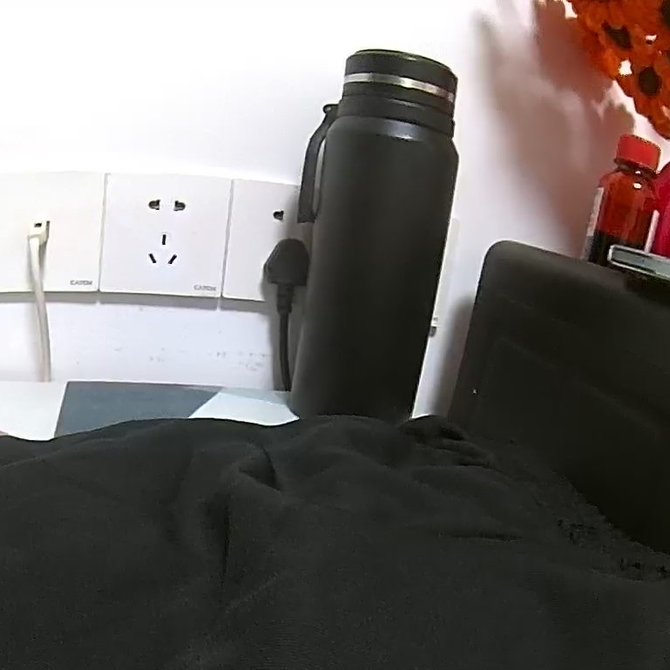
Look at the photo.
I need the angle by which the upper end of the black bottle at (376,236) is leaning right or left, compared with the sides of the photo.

7 degrees right

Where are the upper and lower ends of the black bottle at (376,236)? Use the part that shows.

(397,52) and (348,424)

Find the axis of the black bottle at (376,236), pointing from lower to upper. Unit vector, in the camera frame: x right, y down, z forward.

[0.15, -0.98, -0.16]

